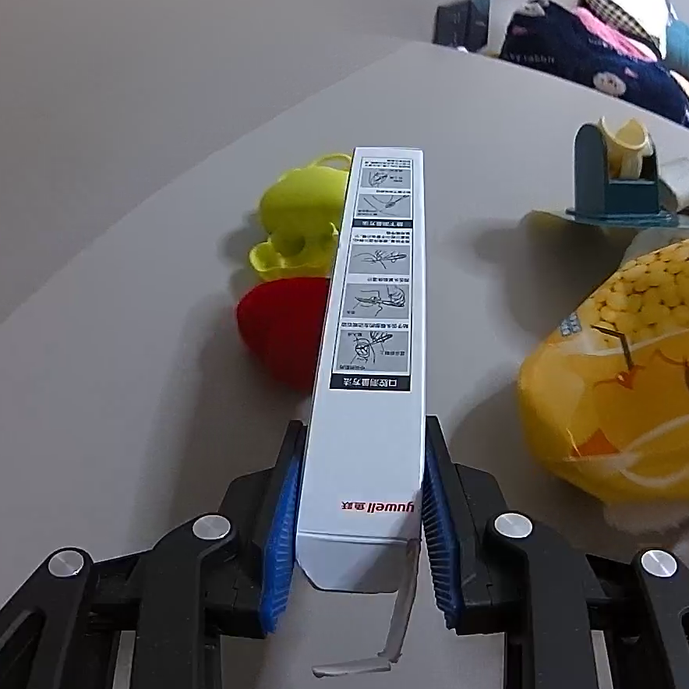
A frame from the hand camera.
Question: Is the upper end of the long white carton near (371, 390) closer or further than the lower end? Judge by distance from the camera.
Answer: Further

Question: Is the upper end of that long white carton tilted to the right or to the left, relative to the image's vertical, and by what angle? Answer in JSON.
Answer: {"direction": "right", "degrees": 5}

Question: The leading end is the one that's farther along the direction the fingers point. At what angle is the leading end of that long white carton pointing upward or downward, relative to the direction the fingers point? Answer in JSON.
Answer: {"direction": "up", "degrees": 40}

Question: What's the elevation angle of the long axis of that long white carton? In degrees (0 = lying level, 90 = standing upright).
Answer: 5 degrees

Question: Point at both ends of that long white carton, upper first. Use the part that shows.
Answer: (391, 146) and (349, 632)

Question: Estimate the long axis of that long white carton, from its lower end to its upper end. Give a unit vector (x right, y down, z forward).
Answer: [0.11, -0.84, 0.54]

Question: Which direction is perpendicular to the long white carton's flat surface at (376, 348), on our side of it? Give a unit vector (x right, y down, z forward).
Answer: [-0.07, -0.58, -0.82]

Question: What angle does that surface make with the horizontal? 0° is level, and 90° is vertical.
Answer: 4 degrees

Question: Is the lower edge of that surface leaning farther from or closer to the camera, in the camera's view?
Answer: Closer

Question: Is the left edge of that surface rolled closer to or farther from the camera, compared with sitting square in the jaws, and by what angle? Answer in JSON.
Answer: {"direction": "farther", "degrees": 3}

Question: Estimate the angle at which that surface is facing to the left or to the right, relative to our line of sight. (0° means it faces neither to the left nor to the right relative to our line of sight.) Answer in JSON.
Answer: {"direction": "left", "degrees": 1}

